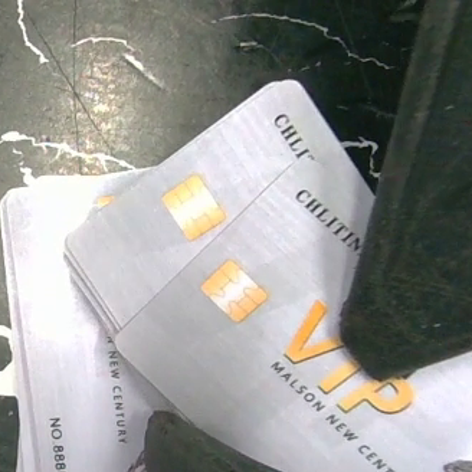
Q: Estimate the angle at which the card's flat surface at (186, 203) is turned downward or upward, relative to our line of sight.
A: Up by 7 degrees
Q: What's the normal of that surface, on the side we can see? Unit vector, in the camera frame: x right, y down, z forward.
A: (0.06, -0.07, -1.00)
